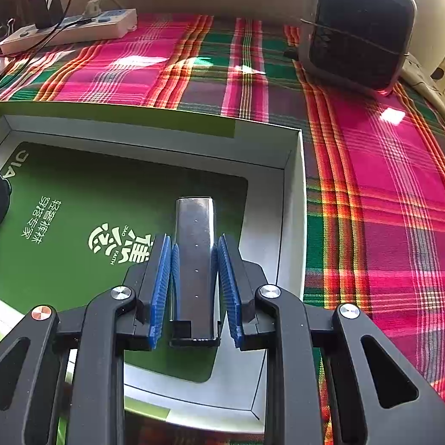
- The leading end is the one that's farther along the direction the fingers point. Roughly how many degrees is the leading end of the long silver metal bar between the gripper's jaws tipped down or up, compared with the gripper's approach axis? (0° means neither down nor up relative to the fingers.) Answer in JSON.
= {"direction": "up", "degrees": 39}
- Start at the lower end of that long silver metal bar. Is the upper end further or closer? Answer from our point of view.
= further
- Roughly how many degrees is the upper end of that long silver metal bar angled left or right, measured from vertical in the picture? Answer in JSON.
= {"direction": "right", "degrees": 2}
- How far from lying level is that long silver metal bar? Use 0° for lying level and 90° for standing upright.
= 3°
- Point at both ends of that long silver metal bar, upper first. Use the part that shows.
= <198, 197> and <193, 346>
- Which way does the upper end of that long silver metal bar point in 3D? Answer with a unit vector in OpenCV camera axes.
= [-0.03, -0.90, 0.44]
